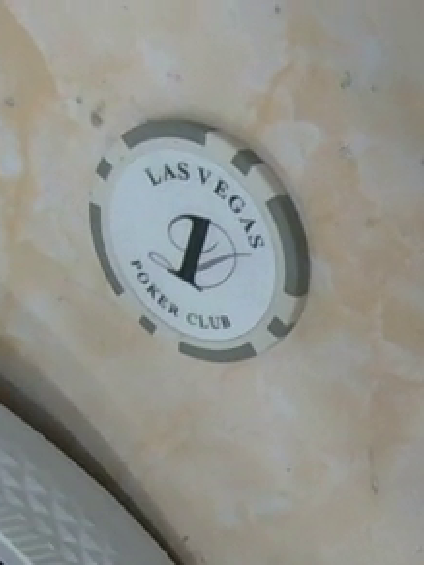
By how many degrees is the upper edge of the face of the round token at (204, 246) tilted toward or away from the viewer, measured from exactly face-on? 14 deg toward the viewer
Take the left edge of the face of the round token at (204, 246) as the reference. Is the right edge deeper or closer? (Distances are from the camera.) closer
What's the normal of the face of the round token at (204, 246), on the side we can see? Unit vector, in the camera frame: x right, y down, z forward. (-0.61, 0.23, -0.76)
